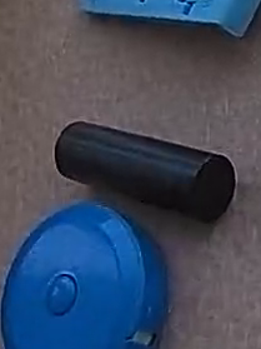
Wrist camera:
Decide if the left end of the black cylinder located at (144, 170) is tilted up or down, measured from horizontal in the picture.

Up

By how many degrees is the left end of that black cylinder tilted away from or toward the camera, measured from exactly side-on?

Away by 42 degrees

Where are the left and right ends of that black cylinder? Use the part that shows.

(55, 143) and (234, 196)

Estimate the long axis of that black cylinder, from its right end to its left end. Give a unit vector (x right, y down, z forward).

x=-0.71, y=-0.22, z=0.67

